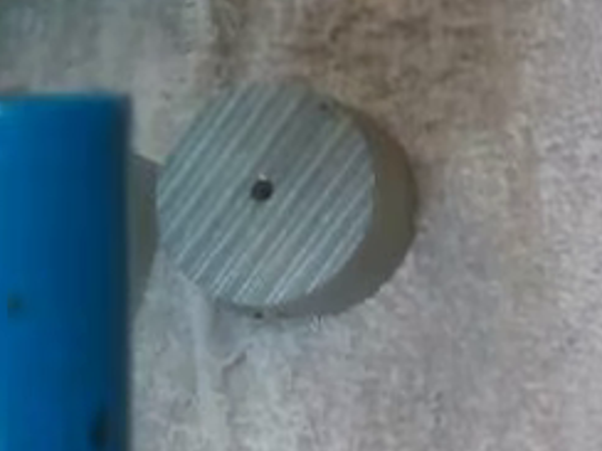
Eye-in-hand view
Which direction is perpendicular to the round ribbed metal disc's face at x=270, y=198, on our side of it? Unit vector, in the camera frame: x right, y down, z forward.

[-0.36, -0.12, -0.93]

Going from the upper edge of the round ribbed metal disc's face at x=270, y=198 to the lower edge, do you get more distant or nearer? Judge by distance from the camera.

nearer

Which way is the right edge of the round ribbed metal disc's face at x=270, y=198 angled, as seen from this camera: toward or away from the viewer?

toward the viewer

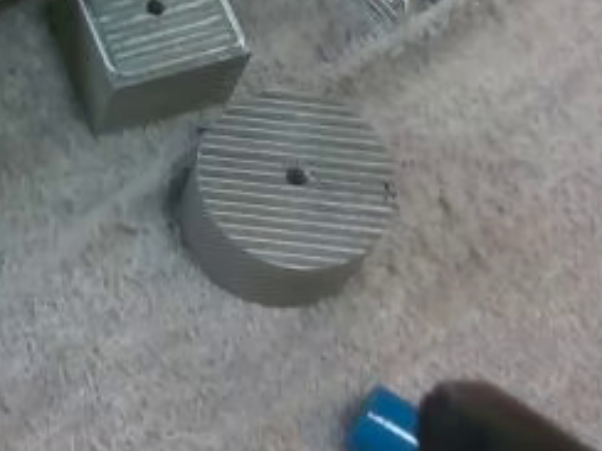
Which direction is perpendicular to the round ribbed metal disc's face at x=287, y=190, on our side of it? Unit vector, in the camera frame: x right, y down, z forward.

[0.21, -0.37, -0.91]

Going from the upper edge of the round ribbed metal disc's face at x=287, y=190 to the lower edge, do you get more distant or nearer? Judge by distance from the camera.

nearer

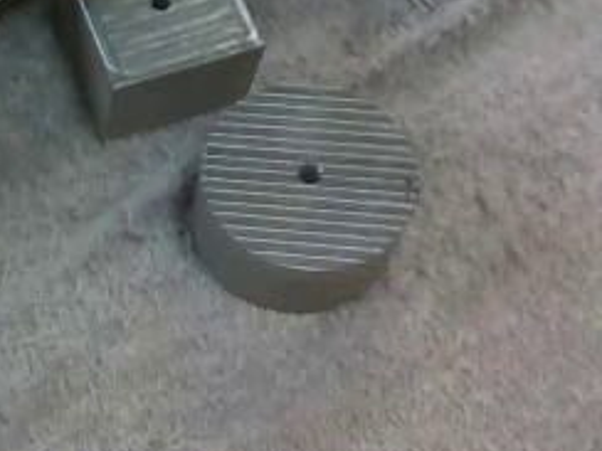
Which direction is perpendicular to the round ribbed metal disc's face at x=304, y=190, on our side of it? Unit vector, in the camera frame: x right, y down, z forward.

[0.14, -0.39, -0.91]

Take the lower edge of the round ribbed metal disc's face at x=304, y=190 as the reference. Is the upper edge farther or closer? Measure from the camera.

farther

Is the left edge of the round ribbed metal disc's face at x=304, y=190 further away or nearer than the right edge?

nearer

